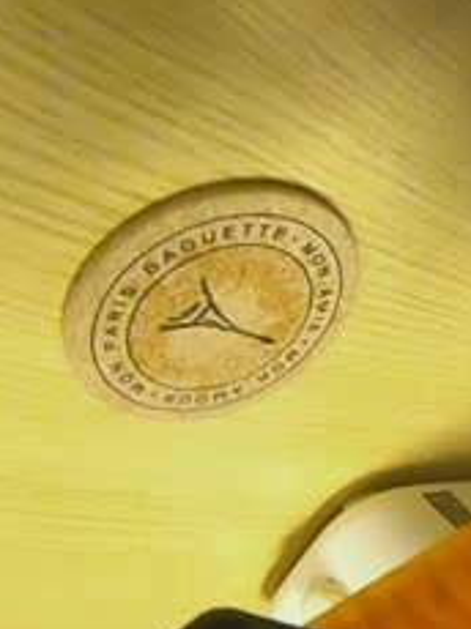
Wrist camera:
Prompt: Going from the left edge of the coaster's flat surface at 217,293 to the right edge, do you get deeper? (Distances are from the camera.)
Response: Yes.

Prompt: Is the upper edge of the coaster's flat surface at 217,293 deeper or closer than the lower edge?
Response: Closer.

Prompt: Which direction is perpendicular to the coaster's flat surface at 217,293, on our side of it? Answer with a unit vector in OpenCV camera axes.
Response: (0.50, 0.56, -0.66)

